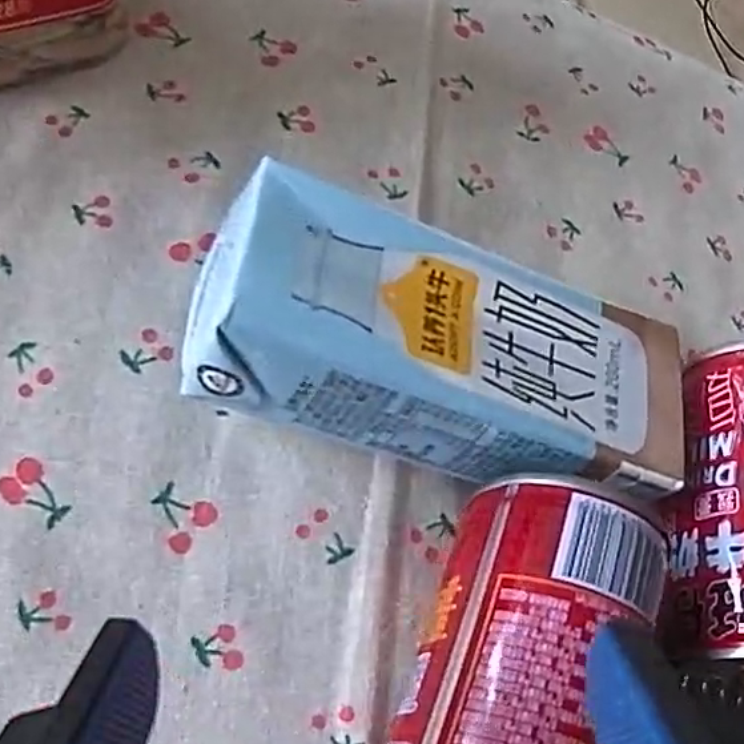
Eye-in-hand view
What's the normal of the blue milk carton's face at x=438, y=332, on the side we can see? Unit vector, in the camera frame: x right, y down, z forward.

x=0.42, y=-0.41, z=-0.81

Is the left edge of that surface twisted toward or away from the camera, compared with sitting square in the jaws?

Toward the camera

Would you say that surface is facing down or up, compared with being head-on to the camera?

Up

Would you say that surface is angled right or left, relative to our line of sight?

Right

